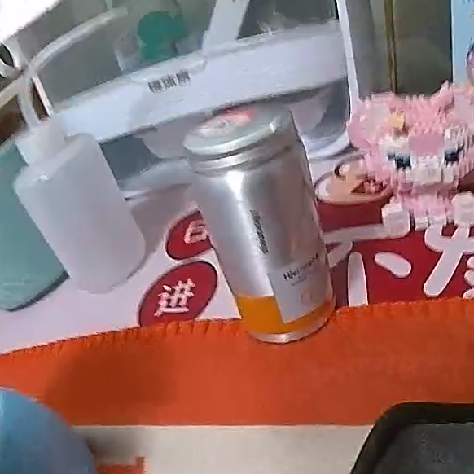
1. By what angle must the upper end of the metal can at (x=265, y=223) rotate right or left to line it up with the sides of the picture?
Turn it 15 deg right
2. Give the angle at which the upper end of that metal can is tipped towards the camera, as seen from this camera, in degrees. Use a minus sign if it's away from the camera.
27
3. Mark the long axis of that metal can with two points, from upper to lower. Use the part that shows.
(x=236, y=109) and (x=297, y=338)
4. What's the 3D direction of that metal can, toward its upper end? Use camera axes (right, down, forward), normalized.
[-0.28, -0.85, -0.44]
